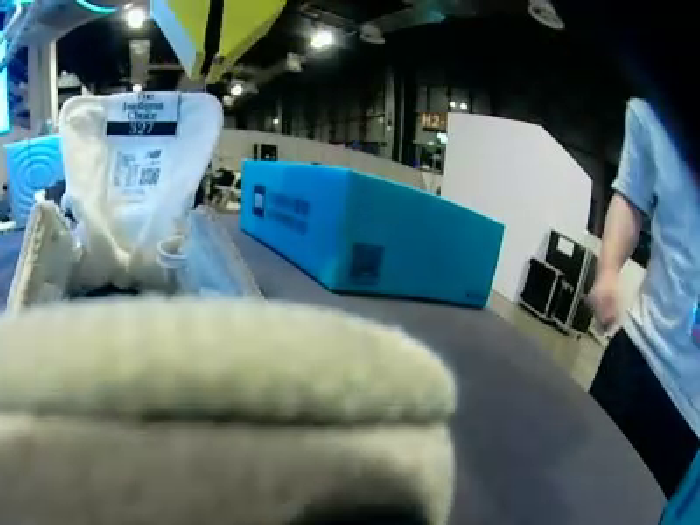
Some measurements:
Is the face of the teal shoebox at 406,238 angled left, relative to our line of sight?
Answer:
Nope
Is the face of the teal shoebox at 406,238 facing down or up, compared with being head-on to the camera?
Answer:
Down
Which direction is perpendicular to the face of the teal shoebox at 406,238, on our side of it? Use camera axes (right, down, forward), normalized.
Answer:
(0.52, 0.29, -0.80)
